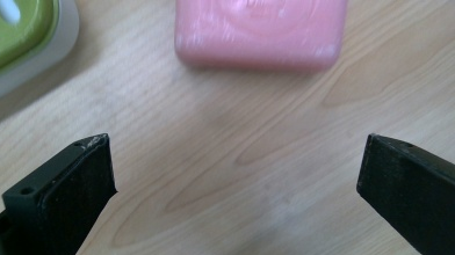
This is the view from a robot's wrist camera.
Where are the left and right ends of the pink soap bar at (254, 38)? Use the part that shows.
(175, 39) and (342, 38)
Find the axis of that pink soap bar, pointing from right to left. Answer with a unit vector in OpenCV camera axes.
(-1.00, 0.00, -0.04)
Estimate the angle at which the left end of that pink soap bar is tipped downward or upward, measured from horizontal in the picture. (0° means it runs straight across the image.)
1 degree downward
